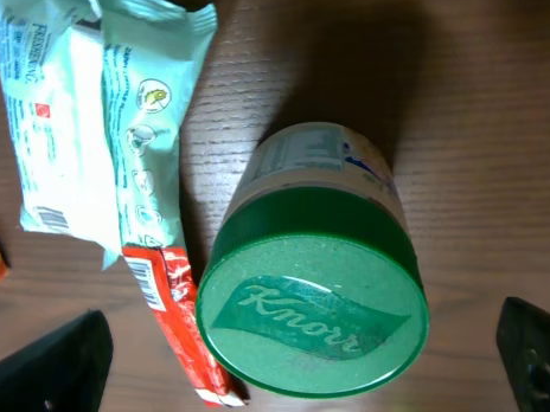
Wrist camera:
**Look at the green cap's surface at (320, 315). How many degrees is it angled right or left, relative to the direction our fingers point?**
Left by 4°.

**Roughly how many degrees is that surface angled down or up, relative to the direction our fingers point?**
Down by 2°.

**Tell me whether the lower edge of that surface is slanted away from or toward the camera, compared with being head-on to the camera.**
Away from the camera.

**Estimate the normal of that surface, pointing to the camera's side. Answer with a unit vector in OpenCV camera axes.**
x=-0.12, y=0.47, z=-0.87

